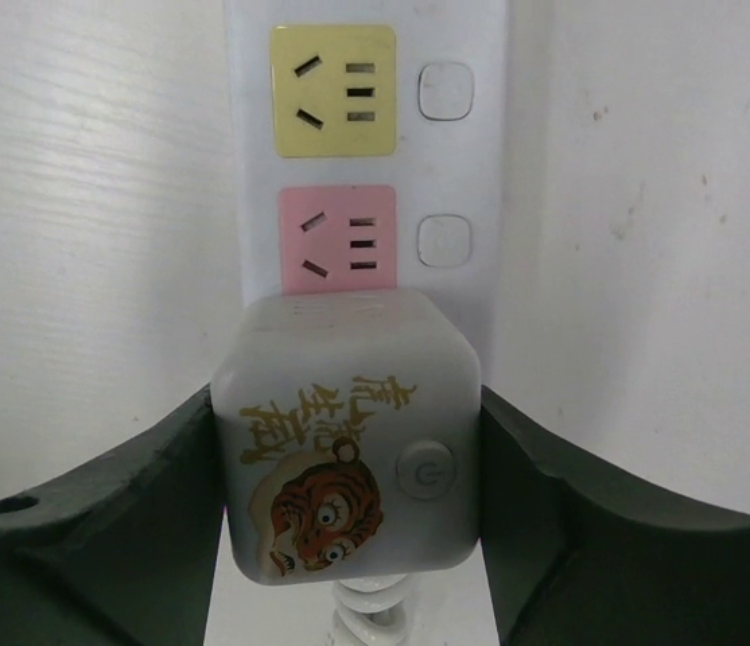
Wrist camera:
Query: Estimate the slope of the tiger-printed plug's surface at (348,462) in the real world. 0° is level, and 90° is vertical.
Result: 7 degrees
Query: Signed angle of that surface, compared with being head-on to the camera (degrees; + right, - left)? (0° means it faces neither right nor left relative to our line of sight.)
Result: 5
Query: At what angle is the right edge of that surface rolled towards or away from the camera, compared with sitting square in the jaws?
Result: Away by 6 degrees
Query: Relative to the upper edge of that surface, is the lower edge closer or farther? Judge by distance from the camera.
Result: Farther
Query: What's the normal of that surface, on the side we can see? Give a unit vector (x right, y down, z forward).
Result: [0.13, 0.14, -0.98]
